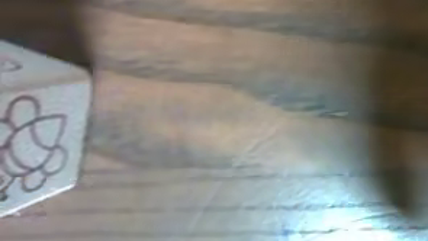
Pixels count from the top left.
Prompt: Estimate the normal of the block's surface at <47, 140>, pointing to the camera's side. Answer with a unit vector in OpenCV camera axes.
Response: x=0.88, y=0.28, z=-0.37

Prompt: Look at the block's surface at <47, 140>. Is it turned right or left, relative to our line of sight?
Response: Right

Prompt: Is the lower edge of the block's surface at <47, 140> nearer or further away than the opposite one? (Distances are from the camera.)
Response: Further away

